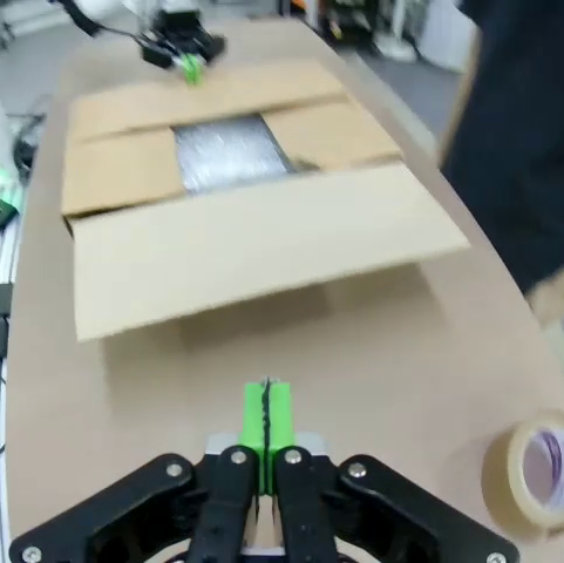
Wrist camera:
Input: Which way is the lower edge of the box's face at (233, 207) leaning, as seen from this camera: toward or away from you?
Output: toward
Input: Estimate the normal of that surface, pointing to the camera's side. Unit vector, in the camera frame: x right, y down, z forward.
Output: [0.06, -0.58, -0.81]
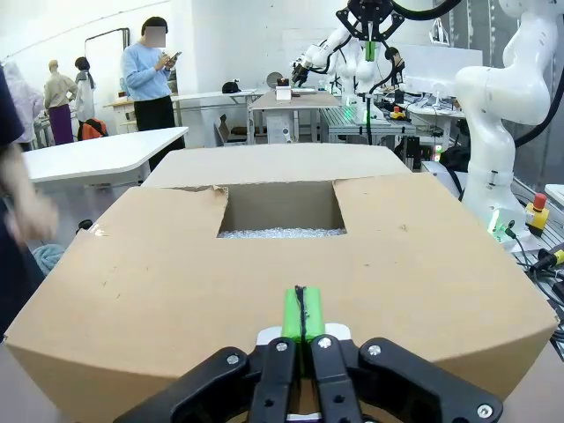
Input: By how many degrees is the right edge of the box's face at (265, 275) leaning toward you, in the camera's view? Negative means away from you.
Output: 6
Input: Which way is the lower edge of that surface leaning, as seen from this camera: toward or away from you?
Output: toward
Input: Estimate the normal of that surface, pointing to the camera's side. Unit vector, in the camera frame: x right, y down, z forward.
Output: [-0.04, -0.89, -0.45]
